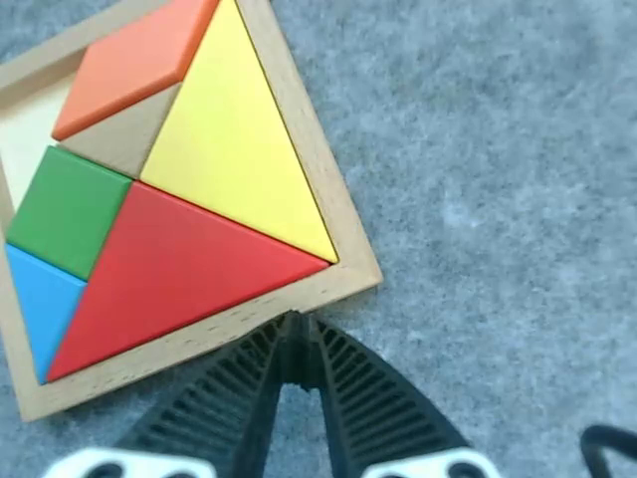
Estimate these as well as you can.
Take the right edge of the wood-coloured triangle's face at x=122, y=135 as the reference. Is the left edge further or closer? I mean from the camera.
Further

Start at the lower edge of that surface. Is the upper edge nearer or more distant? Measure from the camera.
More distant

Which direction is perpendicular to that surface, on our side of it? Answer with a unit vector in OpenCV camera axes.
(-0.19, -0.13, -0.97)

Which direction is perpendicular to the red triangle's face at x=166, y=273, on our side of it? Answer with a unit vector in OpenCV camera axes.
(-0.16, -0.09, -0.98)

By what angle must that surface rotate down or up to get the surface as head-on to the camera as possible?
Turn it 1° down

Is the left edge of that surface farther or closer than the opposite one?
Farther

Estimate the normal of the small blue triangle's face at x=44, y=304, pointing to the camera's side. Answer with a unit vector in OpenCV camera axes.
(-0.18, -0.10, -0.98)

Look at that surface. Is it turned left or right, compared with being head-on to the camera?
Left

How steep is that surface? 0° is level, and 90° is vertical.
1°

